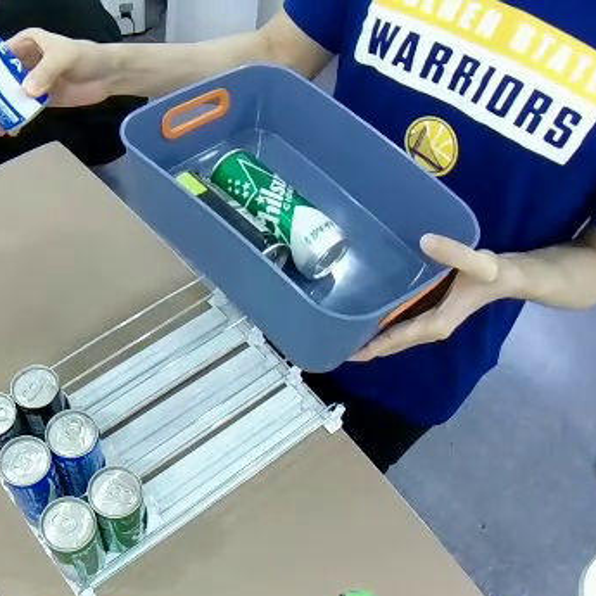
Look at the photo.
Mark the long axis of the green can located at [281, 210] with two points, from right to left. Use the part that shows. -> [338, 265] and [222, 157]
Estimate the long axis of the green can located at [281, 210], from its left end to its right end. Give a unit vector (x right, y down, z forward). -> [0.67, 0.69, -0.26]
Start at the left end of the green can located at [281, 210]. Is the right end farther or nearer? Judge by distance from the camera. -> Nearer
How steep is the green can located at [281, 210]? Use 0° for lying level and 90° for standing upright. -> 5°
